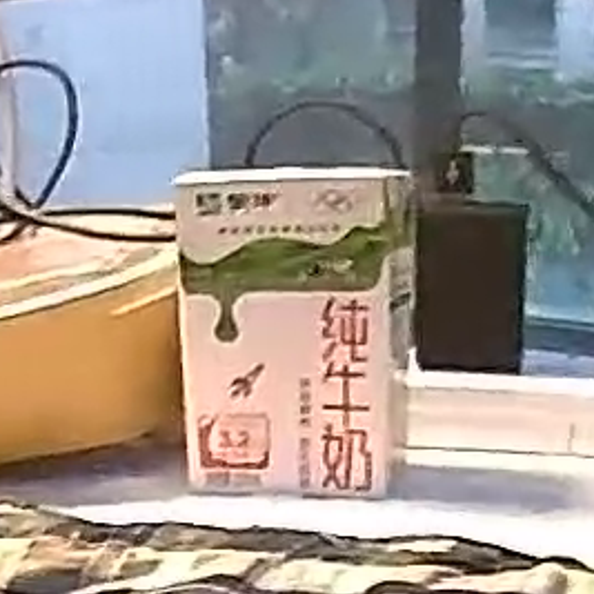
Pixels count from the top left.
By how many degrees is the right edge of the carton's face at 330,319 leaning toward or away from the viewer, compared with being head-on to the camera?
14° toward.
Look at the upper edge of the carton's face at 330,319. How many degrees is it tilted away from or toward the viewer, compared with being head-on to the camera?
6° toward.
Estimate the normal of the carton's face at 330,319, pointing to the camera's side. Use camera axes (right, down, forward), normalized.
x=-0.26, y=0.09, z=-0.96
